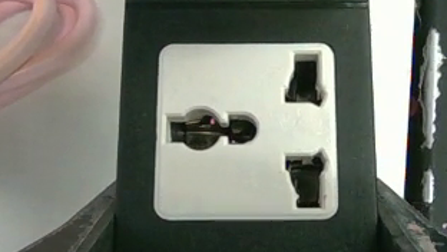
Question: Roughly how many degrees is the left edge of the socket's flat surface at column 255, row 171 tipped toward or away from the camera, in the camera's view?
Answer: away by 1°

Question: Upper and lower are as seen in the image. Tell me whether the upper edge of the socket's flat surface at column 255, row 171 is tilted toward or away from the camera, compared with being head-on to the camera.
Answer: away

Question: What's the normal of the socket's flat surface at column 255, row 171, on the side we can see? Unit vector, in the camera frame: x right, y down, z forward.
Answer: (-0.07, -0.21, -0.97)

